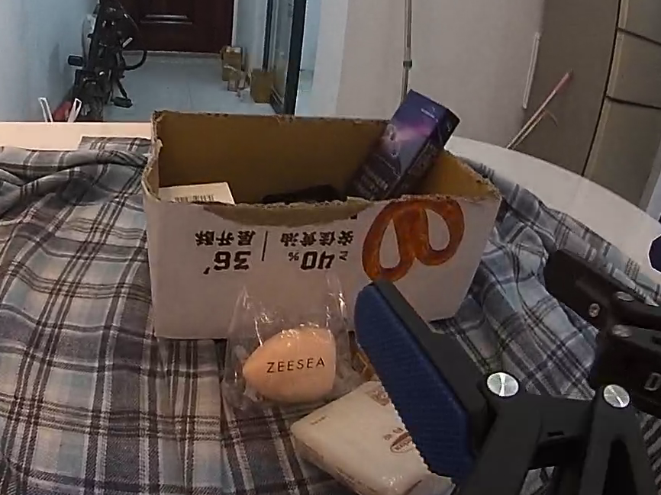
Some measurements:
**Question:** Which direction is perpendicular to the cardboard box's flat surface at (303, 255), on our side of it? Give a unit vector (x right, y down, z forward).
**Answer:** x=0.31, y=0.52, z=-0.79

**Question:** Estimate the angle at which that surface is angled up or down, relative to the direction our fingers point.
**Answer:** Down by 4°

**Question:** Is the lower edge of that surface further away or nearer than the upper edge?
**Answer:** Further away

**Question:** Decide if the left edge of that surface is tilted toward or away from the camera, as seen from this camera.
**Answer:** Toward

